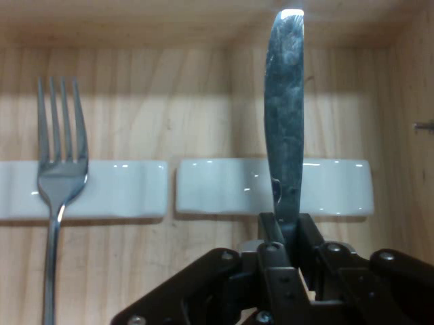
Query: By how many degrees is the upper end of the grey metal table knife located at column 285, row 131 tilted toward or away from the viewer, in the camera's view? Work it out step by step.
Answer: Ends: upper column 285, row 9; lower column 286, row 246
Axis, lower to upper (right, down, forward): x=-0.03, y=-0.99, z=-0.16
Result: 5 degrees toward the viewer
